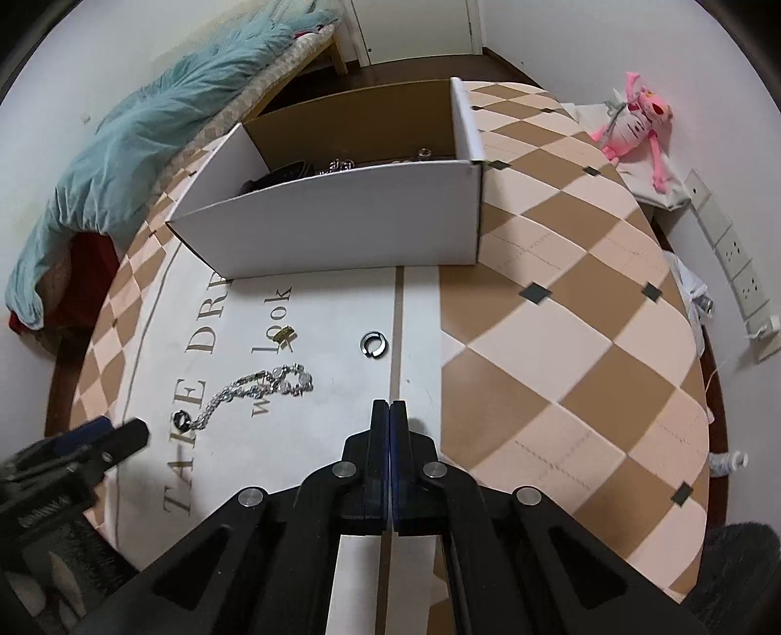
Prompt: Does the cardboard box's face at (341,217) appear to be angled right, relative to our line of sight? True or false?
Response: false

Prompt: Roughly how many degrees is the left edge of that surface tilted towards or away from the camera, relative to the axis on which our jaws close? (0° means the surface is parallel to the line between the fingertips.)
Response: 5° away from the camera

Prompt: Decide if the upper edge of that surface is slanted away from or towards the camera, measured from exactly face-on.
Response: towards the camera

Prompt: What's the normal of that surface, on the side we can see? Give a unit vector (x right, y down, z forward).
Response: [-0.08, 0.90, -0.42]

